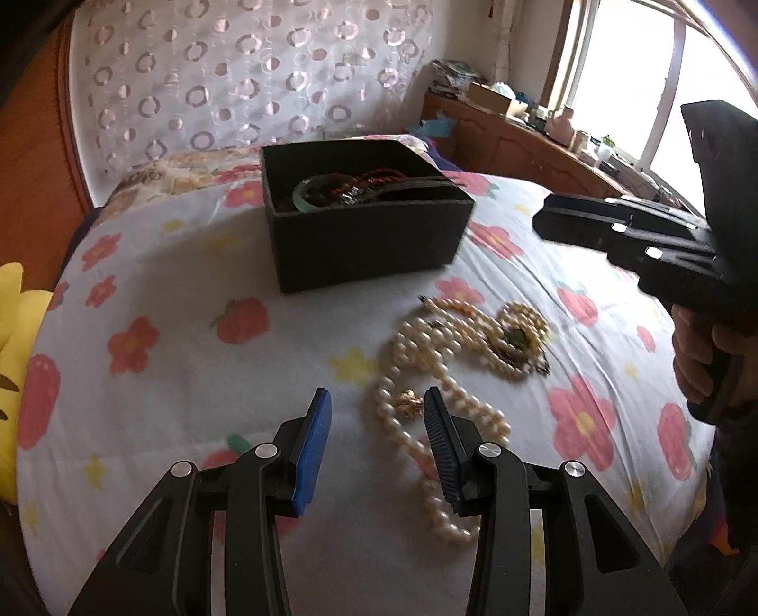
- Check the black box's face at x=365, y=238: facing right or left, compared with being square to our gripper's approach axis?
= right
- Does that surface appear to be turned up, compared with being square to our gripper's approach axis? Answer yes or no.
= no
